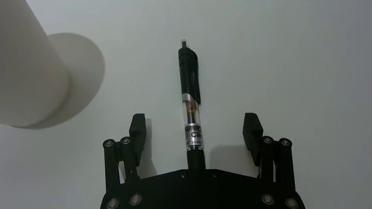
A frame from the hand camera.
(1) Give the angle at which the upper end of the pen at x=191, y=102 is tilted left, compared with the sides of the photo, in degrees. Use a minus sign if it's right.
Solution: 4
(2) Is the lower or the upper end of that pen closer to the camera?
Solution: Lower.
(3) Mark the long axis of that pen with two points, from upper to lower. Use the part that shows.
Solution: x=186, y=39 and x=196, y=168
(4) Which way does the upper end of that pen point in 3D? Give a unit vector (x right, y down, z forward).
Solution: (-0.06, -0.93, 0.37)
